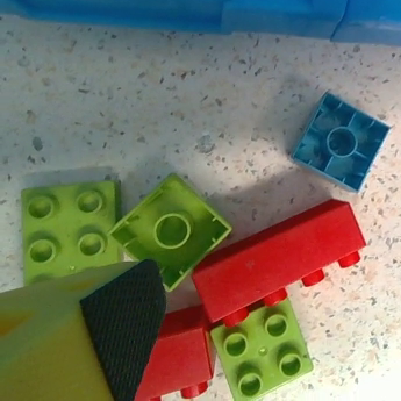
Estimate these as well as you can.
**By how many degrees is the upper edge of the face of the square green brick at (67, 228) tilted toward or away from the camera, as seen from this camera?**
toward by 5°

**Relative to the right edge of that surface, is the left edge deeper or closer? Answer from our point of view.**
deeper

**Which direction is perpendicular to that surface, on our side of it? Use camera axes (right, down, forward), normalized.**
x=-0.09, y=0.04, z=-1.00

